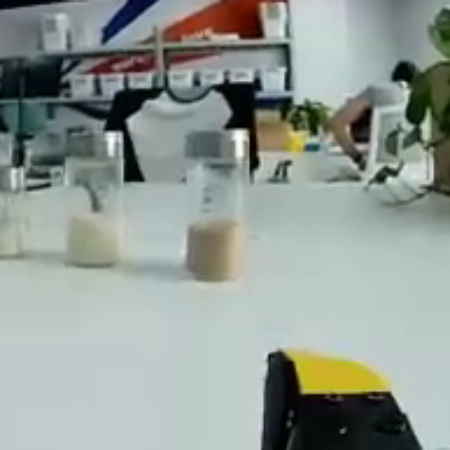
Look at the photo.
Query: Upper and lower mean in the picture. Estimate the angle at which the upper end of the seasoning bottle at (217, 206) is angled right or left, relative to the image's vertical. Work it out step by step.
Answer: Ends: upper (221, 131); lower (209, 281)
Result: 5 deg right.
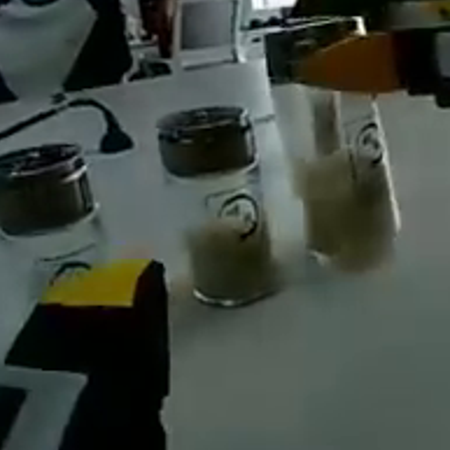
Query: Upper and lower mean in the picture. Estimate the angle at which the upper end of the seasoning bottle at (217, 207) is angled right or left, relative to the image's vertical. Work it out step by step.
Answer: Ends: upper (197, 108); lower (241, 304)
Result: 13 deg left.
